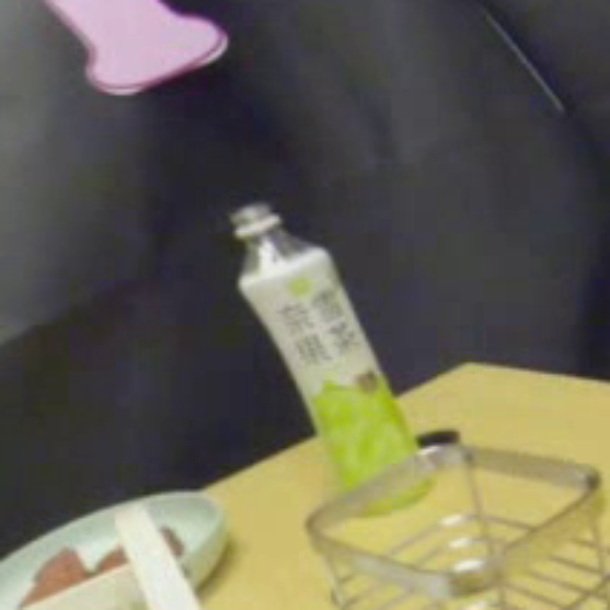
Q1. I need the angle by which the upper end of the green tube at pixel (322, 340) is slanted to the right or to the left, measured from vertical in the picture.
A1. 26 degrees to the left

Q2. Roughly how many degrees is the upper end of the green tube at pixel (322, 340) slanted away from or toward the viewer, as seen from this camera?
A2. 3 degrees toward the viewer

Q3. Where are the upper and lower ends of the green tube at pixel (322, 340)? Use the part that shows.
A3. (248, 206) and (382, 480)

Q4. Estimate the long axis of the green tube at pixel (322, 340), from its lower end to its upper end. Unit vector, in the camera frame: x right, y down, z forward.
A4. (-0.39, -0.92, 0.00)

